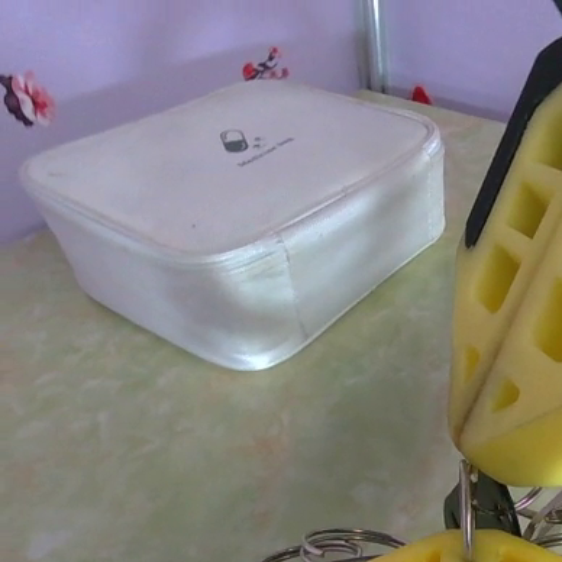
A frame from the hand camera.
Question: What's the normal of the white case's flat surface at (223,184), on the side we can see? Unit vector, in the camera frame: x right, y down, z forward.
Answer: [-0.16, -0.79, -0.59]

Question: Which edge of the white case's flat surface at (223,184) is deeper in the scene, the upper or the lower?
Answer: The upper edge.

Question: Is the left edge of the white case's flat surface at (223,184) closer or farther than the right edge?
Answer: Farther.

